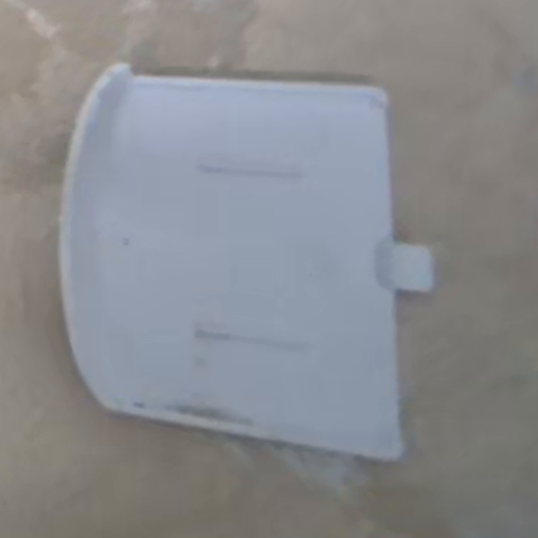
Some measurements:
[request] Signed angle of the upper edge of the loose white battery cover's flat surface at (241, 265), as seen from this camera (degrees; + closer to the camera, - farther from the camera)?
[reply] -7
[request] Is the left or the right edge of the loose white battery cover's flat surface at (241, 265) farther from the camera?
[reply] right
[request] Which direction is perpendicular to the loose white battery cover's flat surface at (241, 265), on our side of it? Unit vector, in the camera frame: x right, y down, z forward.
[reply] (0.17, -0.11, -0.98)
